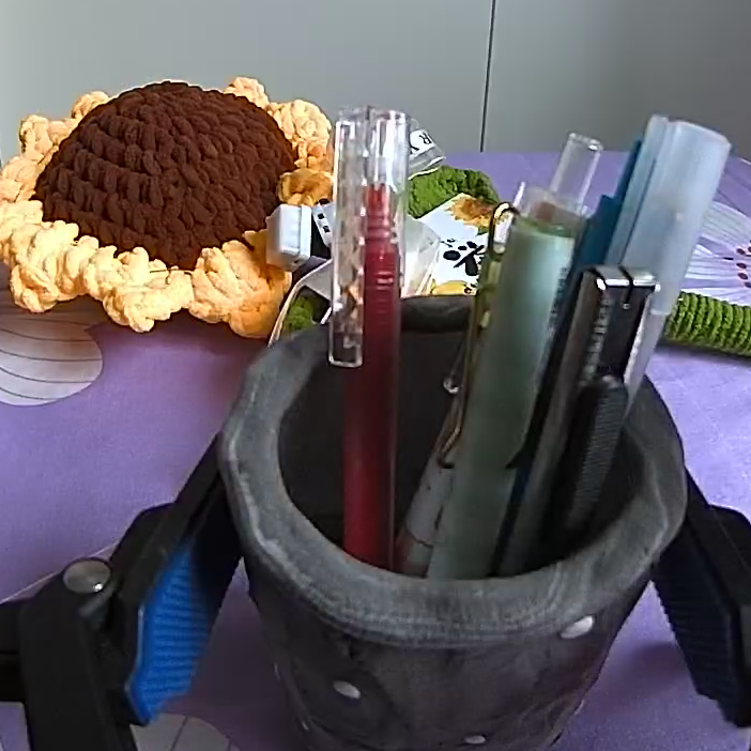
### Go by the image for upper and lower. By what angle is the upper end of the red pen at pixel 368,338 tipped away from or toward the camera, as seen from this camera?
toward by 8°

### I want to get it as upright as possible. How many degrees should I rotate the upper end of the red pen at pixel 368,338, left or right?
0°

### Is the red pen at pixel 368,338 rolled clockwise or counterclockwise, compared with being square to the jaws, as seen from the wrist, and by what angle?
0°

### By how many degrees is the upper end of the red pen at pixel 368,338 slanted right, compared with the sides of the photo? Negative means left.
0

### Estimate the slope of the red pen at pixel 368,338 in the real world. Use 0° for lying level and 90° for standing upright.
61°

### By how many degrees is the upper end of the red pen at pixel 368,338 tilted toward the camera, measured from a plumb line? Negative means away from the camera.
-29

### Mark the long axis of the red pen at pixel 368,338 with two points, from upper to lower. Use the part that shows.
372,107 and 372,568

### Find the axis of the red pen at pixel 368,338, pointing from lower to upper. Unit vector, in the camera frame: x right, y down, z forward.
x=0.00, y=-0.98, z=-0.17

